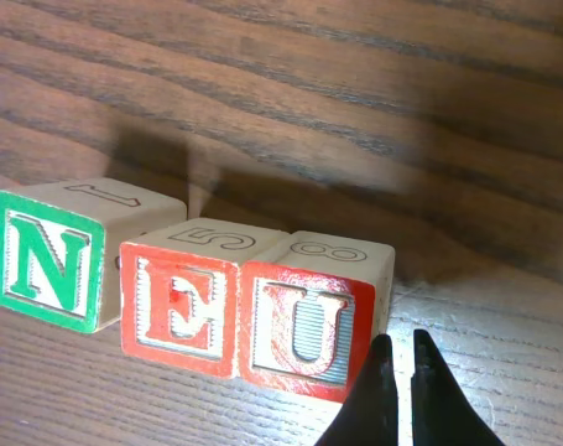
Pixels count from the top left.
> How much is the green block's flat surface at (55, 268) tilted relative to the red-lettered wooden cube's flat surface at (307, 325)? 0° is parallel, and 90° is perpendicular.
3 deg
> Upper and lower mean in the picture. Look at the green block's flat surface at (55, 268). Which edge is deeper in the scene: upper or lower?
The lower edge
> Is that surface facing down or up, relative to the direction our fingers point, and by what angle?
14 deg up
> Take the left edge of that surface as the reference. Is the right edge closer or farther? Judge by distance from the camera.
Closer
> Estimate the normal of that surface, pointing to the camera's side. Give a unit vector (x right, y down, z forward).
[-0.39, 0.19, -0.90]
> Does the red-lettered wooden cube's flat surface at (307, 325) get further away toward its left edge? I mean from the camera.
Yes
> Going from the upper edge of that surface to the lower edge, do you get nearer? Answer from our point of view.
No
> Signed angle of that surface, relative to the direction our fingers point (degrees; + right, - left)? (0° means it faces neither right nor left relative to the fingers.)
-7
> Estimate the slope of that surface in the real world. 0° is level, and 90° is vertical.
3 deg
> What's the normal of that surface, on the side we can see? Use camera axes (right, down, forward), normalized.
[-0.37, 0.14, -0.92]
